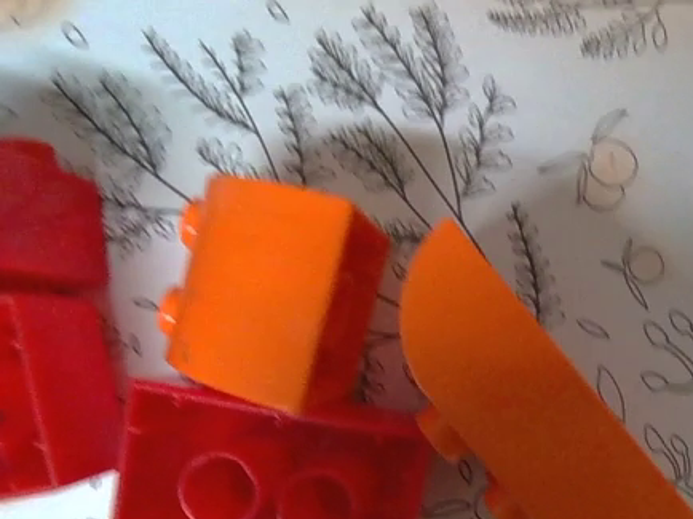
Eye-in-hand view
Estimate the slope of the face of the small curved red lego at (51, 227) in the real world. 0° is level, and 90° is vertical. 90 deg
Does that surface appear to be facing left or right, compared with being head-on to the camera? right
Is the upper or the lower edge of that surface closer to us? lower
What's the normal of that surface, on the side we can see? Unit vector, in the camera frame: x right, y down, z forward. [0.97, -0.10, -0.21]
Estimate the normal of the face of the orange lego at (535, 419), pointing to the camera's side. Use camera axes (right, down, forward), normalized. [-0.25, -0.11, -0.96]
